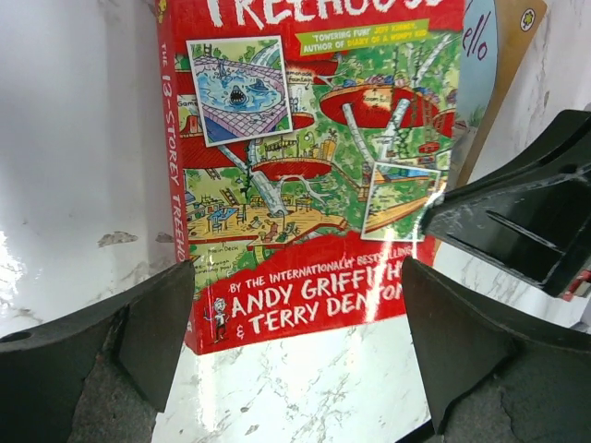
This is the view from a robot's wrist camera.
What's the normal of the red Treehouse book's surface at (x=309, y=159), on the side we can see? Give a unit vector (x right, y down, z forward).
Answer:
[0.34, 0.28, -0.90]
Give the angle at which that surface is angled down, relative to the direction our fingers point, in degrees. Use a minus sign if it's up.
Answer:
-32
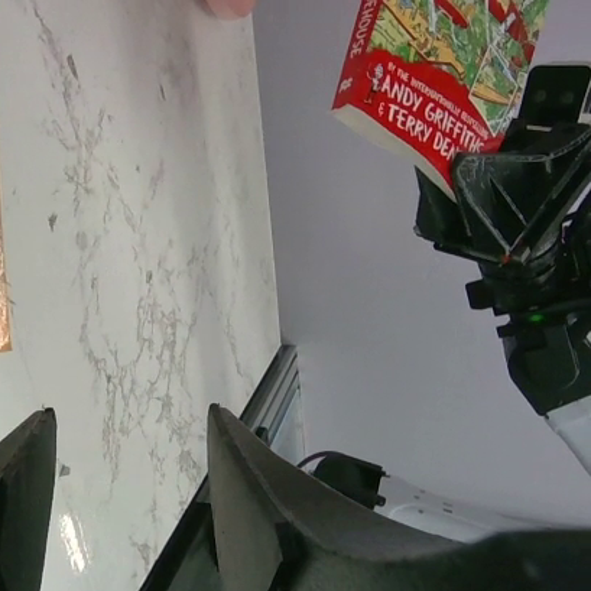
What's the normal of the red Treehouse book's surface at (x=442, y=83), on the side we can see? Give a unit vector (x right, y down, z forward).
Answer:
[0.64, 0.04, -0.77]
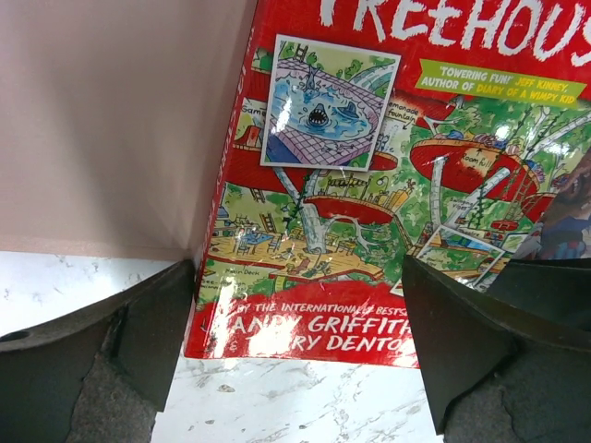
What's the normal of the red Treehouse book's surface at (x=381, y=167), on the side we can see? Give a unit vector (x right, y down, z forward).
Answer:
[0.17, 0.52, -0.84]
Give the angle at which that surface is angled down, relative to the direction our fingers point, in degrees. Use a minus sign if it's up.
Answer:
-18
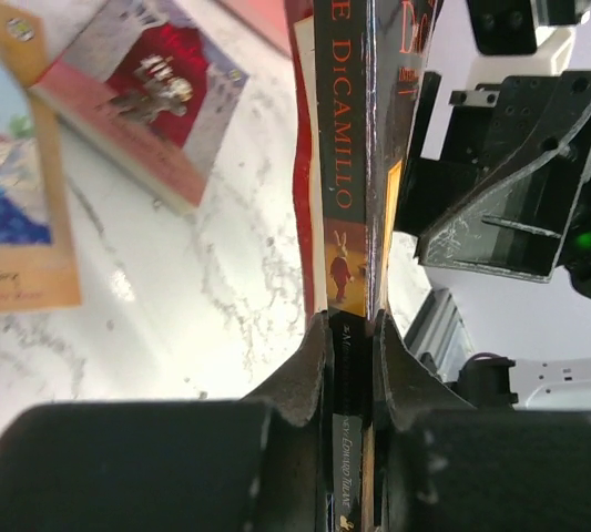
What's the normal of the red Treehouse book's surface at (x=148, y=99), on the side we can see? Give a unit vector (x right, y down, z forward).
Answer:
[0.75, -0.32, -0.57]
